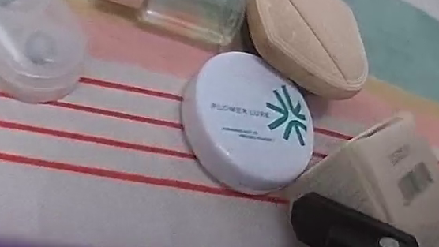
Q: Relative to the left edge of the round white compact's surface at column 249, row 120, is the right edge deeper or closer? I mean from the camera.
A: deeper
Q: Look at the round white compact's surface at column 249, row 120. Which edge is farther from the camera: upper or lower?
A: upper
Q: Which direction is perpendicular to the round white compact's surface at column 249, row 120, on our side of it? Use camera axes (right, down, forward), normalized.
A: (0.47, -0.45, -0.76)
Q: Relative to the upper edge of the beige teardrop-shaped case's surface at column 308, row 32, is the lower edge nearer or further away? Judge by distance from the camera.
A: nearer
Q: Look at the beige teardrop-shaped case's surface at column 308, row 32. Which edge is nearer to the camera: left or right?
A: left
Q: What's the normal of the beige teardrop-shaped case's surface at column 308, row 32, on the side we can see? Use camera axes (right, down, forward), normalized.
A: (0.47, -0.42, -0.78)
